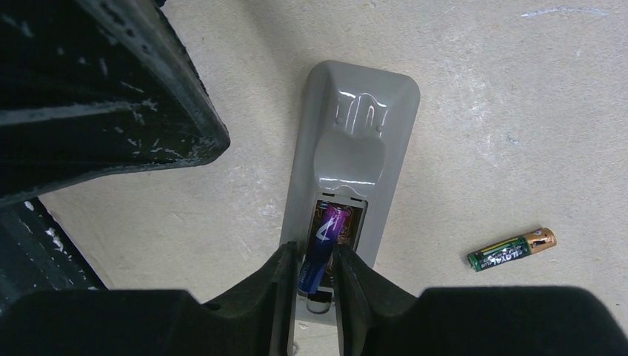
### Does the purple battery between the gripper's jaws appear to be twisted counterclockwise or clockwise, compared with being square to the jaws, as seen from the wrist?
Clockwise.

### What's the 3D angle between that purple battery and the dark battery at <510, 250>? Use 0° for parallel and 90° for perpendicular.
48°.

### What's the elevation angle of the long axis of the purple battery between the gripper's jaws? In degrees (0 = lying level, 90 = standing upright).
13°.

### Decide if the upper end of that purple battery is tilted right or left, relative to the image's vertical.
Right.

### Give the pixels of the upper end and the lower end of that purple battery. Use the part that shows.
<338, 207> and <304, 292>

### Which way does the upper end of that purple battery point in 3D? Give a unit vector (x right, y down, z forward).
[0.36, -0.93, -0.07]

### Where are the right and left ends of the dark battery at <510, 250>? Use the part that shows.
<554, 236> and <470, 264>

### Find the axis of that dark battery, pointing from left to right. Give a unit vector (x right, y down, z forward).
[0.93, -0.35, -0.14]

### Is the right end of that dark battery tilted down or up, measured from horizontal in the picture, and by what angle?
18° up.

